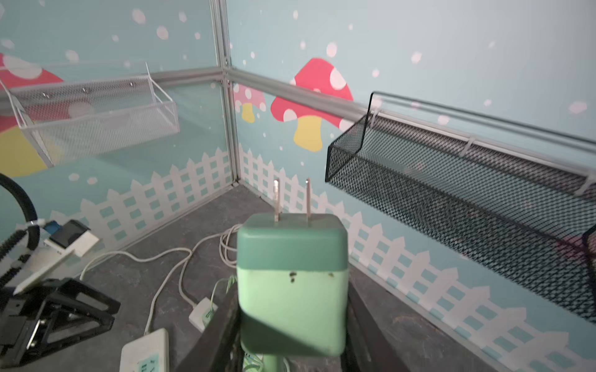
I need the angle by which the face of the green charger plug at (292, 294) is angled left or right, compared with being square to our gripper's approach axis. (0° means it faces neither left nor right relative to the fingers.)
Left by 5 degrees
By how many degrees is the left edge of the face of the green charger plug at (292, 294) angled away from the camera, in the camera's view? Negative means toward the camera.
4
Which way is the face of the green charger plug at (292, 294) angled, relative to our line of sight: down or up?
Down
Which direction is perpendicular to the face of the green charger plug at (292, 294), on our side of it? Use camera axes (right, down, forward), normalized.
x=-0.04, y=0.09, z=-1.00
